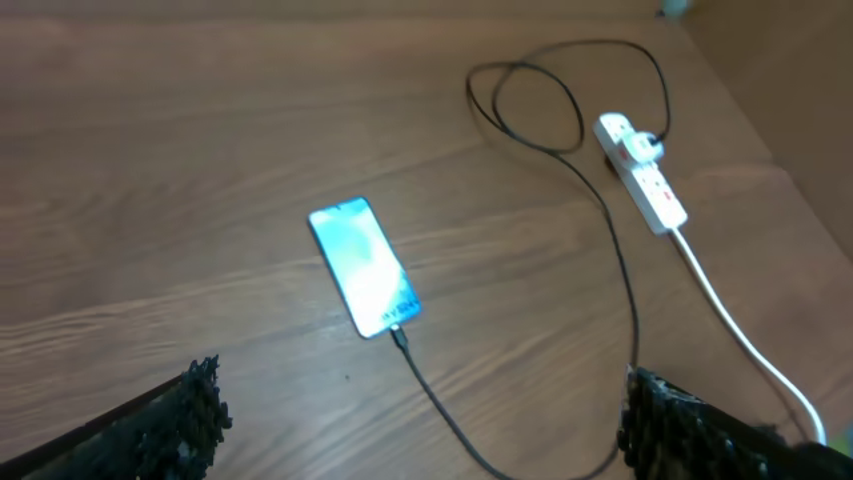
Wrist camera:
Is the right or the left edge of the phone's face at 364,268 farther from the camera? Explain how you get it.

Normal (right, down, forward): [0.27, -0.40, -0.88]
Result: Right

